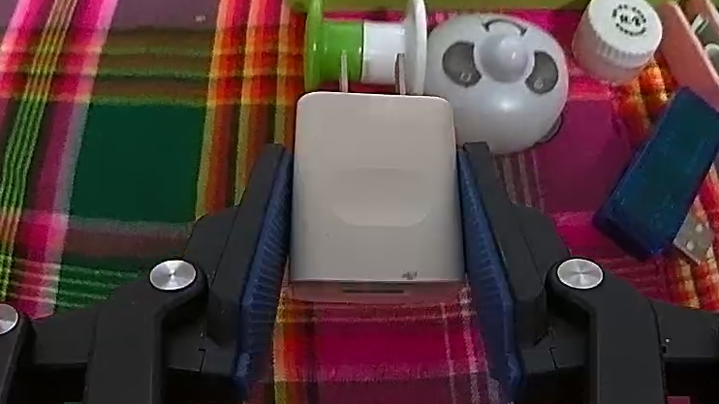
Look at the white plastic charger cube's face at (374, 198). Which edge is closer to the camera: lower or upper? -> The lower edge
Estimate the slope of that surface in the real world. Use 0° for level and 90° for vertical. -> 5°
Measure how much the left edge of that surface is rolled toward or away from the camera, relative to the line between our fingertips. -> 2° toward the camera
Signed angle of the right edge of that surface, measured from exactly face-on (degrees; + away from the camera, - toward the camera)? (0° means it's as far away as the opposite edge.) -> 3
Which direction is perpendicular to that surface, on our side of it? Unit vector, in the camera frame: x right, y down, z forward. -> (0.03, -0.29, -0.96)
